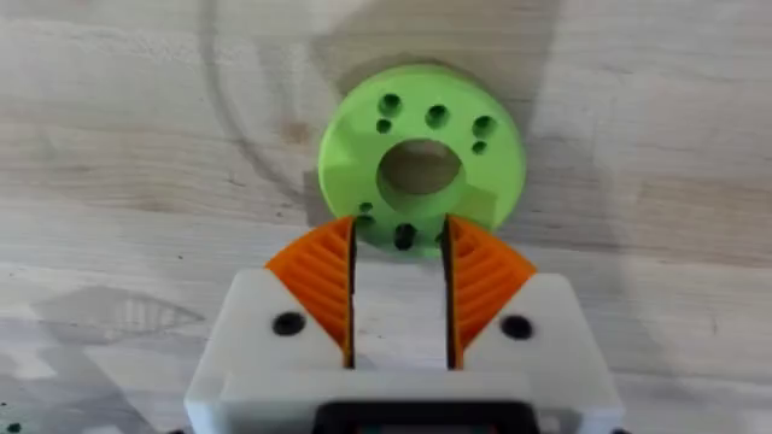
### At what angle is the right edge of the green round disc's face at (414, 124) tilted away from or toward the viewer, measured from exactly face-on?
0°.

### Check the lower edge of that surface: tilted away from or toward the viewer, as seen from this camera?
Away.

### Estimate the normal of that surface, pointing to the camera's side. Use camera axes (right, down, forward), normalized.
x=-0.06, y=0.52, z=-0.85

